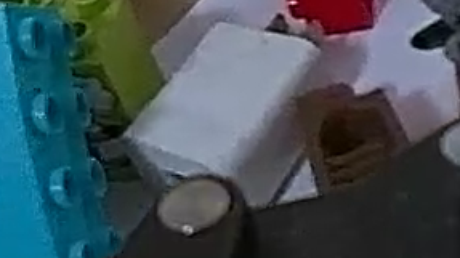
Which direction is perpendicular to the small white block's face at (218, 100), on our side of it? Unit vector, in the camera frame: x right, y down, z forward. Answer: (-0.33, -0.70, -0.63)
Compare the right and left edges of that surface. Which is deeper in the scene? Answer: Left
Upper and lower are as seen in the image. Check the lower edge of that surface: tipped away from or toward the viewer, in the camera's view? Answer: Toward
